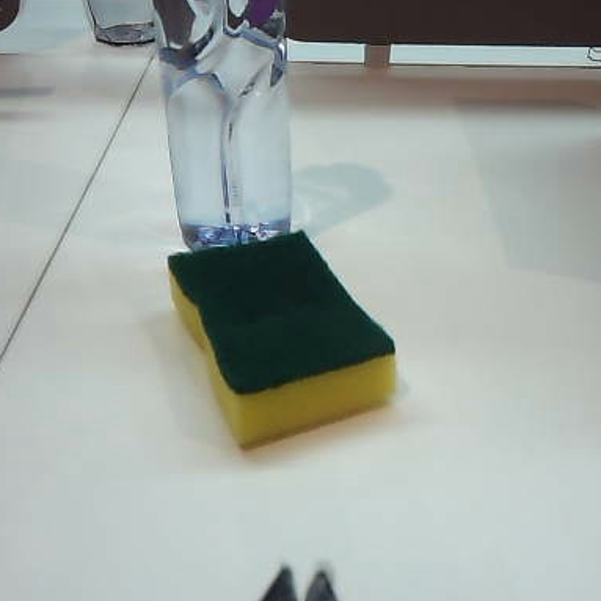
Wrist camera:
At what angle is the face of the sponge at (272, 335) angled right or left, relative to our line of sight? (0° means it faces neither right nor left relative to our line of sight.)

4° left.

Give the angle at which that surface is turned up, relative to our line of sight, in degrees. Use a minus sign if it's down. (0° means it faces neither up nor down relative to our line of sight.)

52

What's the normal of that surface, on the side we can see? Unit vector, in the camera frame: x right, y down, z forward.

(-0.02, -0.81, -0.58)

